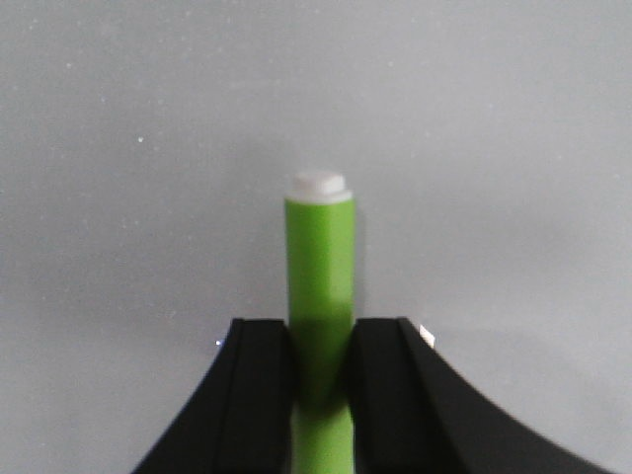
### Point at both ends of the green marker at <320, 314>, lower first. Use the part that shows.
<323, 473> and <317, 172>

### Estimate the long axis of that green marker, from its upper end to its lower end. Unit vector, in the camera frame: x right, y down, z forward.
[0.02, 0.94, 0.33]

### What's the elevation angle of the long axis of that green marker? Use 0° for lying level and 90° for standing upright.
5 deg

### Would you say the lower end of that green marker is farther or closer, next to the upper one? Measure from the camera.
farther

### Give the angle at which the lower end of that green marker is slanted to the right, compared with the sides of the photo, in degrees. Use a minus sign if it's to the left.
1

